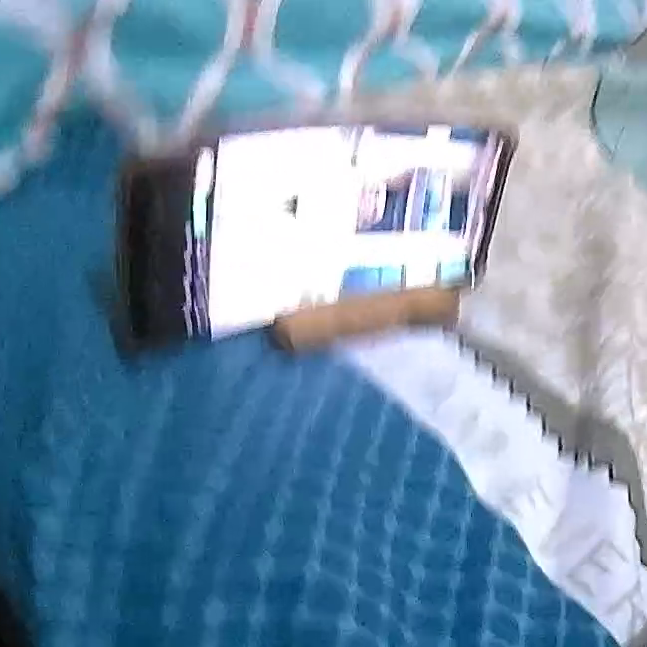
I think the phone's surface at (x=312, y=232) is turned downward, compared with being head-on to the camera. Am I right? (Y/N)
Y
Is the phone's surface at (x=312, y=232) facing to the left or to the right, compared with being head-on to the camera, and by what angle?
right by 32 degrees
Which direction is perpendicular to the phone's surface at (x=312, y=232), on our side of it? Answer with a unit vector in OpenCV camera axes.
x=0.55, y=0.26, z=-0.79
